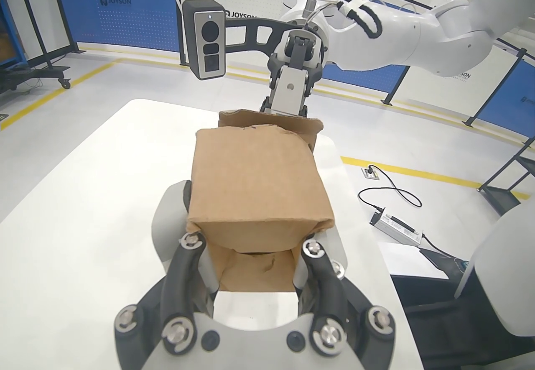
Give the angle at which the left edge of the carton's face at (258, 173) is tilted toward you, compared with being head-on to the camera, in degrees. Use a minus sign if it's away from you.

4

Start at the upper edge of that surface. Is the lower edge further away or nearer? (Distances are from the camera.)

nearer

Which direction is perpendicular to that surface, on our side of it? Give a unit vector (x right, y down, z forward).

x=0.09, y=-0.65, z=-0.75

